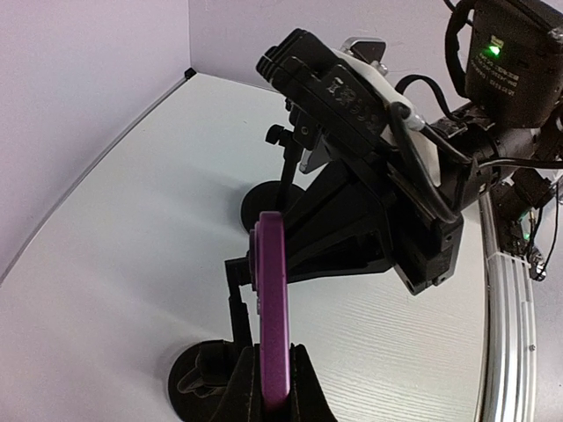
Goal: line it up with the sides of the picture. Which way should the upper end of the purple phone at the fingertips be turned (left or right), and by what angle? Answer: Turn it 3° right.
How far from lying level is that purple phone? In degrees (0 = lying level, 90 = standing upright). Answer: 5°.
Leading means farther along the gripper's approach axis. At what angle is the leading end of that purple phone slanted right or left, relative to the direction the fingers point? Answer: 4° left.
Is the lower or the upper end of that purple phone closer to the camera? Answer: The lower end.
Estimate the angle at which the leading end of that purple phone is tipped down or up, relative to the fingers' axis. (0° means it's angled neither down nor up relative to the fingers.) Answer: 33° up.
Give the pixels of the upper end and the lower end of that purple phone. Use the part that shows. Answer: (267, 212) and (278, 411)
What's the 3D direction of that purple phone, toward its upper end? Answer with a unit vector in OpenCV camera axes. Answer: (-0.07, -0.86, 0.51)
